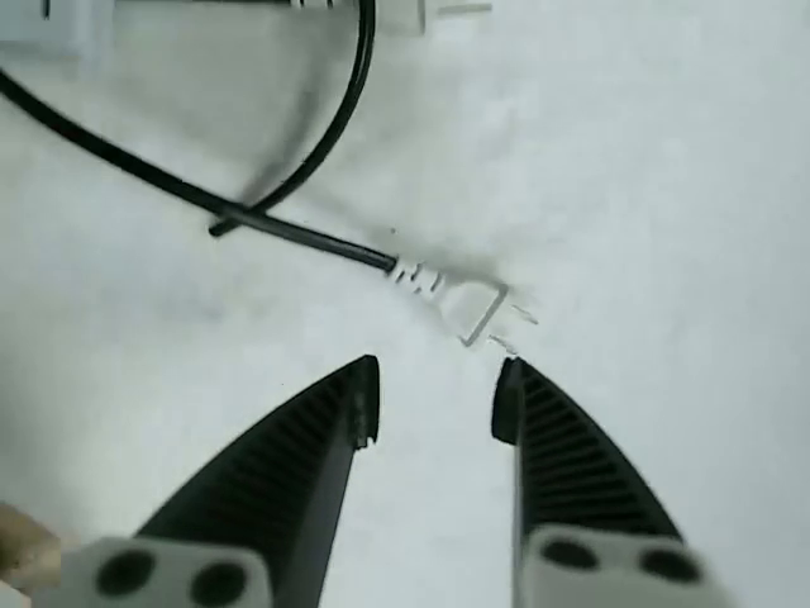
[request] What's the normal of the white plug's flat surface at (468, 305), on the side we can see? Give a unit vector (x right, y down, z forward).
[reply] [0.20, 0.31, -0.93]
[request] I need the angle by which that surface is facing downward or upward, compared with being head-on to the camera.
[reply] down by 19 degrees
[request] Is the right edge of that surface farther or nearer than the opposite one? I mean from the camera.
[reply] farther
